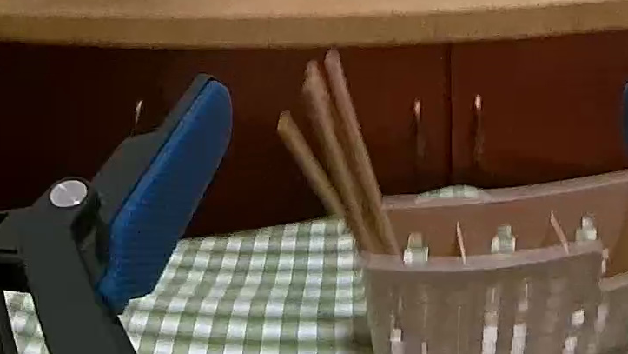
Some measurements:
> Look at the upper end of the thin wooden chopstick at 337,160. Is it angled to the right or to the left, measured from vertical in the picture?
Left
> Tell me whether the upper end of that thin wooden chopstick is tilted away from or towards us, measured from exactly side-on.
Towards
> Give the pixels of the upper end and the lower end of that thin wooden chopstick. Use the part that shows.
307,62 and 370,256
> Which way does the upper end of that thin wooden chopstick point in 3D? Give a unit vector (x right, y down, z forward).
(-0.27, -0.81, -0.52)
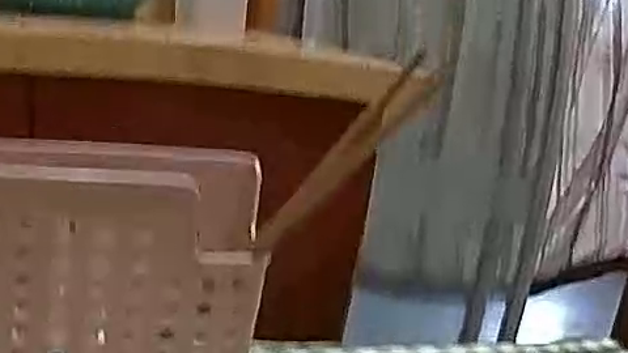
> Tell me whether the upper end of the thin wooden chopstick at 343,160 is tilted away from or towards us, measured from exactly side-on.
Towards
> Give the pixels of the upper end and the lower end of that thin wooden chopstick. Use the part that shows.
428,70 and 256,250
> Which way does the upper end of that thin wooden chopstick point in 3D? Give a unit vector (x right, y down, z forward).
(0.67, -0.68, -0.31)
